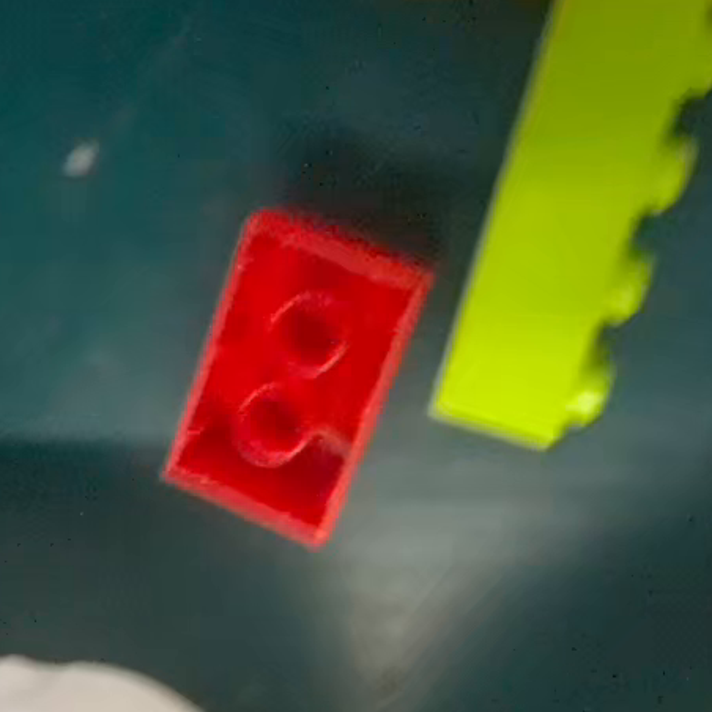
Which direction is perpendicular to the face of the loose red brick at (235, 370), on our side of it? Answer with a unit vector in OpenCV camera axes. x=-0.11, y=0.20, z=-0.97
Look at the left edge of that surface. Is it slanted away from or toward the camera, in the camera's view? away from the camera
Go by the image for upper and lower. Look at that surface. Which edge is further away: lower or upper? the lower edge
